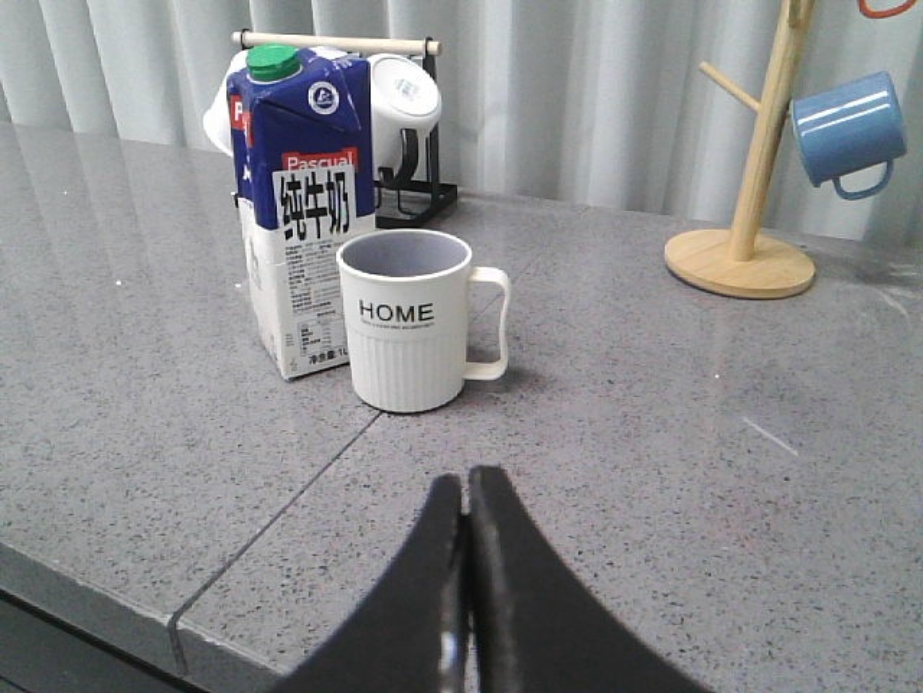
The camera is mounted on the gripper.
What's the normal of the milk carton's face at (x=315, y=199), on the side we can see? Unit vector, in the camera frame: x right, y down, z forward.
x=0.51, y=0.46, z=-0.73
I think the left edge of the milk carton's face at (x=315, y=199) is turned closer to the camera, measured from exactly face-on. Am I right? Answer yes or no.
yes
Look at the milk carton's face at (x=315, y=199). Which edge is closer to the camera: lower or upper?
upper
